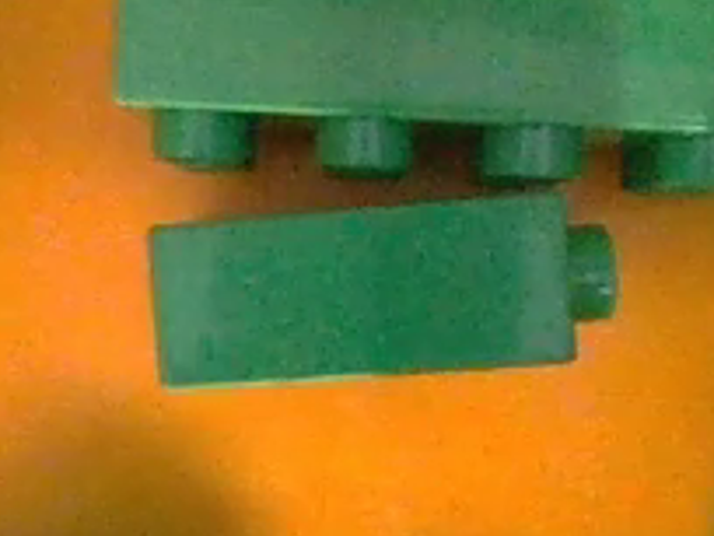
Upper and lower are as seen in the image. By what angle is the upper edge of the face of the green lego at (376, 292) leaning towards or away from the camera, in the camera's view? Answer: Towards the camera by 3°
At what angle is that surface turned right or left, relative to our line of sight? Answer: Left by 1°
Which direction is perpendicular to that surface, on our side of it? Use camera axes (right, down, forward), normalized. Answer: (-0.03, 0.03, -1.00)
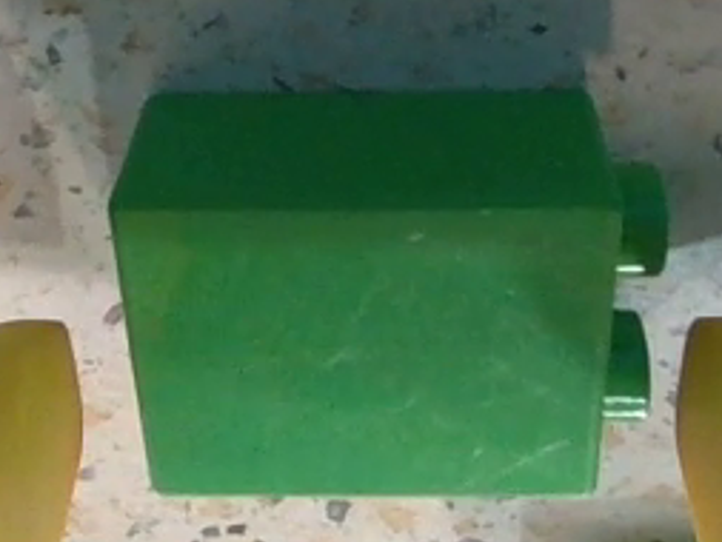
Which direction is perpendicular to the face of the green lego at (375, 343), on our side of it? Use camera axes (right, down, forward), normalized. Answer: (-0.03, 0.63, -0.77)
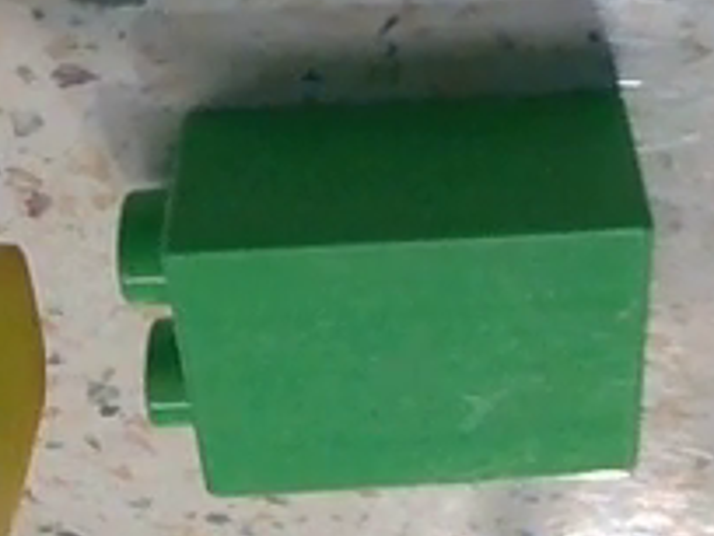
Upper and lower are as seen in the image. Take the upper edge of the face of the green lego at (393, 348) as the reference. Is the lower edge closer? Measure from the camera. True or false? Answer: False
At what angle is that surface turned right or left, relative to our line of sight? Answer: Right by 2°
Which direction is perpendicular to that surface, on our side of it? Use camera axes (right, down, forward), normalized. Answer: (0.00, 0.73, -0.68)
